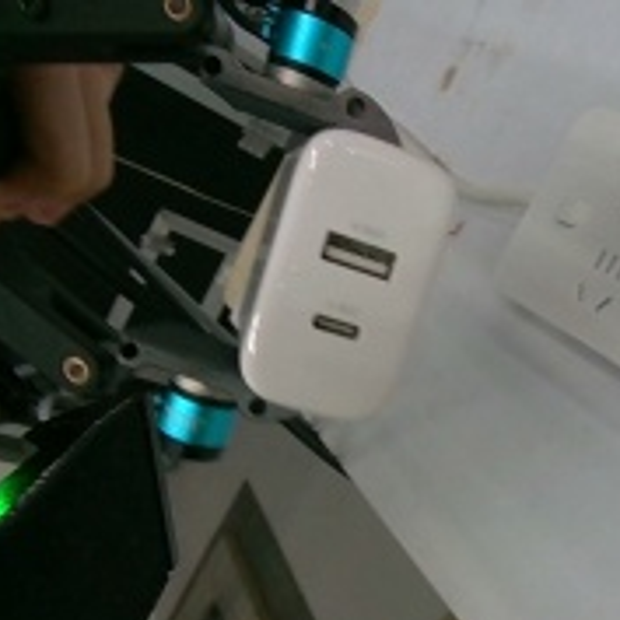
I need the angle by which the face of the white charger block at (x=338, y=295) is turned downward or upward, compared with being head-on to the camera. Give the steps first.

Normal (right, down, forward): x=-0.03, y=0.12, z=-0.99
Result: 6 degrees downward

